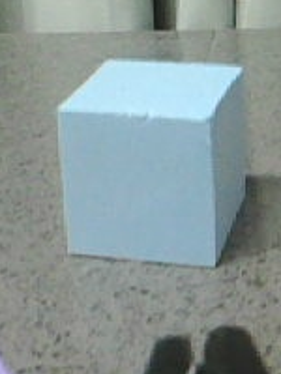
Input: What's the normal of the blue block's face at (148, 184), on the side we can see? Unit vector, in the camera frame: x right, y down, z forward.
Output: (-0.28, 0.44, -0.86)
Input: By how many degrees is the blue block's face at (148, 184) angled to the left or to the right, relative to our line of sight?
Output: 18° left.
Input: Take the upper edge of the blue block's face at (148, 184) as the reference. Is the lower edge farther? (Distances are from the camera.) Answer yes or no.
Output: Yes.
